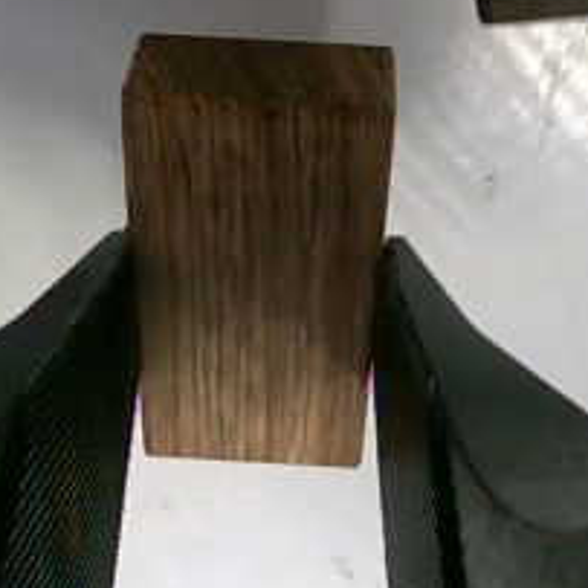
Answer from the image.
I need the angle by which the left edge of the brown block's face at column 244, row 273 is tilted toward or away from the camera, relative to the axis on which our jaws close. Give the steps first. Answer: Normal (right, down, forward): [0.00, 0.65, -0.76]
Line between the fingertips: [1.00, 0.01, -0.01]
Result: Toward by 1 degree.
